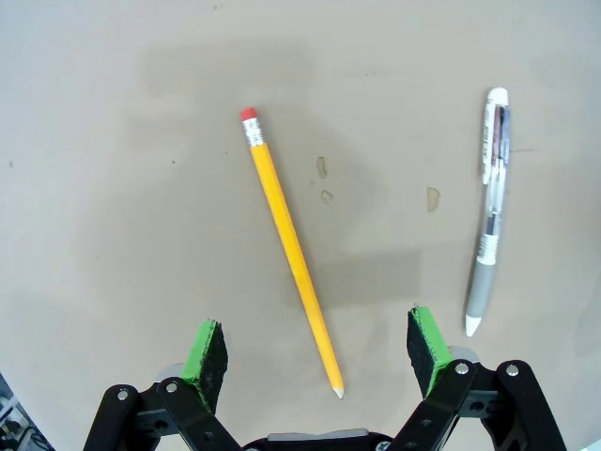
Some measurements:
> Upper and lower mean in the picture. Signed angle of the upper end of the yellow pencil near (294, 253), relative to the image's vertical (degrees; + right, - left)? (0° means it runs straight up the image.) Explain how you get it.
Ends: upper (246, 108); lower (343, 397)
Result: -19
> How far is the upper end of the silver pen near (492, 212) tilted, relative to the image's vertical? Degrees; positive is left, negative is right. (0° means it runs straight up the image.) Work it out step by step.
Ends: upper (496, 87); lower (471, 336)
Result: -6
